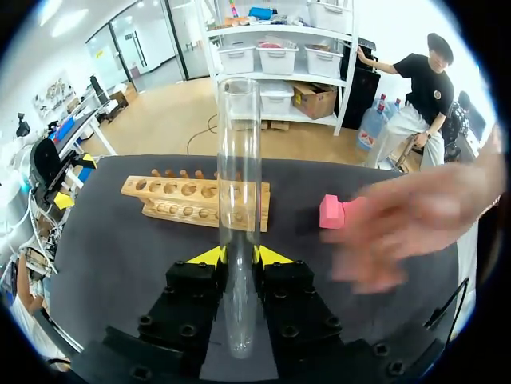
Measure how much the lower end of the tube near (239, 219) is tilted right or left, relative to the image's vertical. 0 degrees.
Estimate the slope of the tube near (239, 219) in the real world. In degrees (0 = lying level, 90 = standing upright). 30 degrees.
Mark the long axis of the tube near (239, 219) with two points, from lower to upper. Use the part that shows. (241, 358) and (240, 77)
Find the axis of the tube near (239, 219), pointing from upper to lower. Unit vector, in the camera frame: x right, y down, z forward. (0.01, 1.00, -0.03)
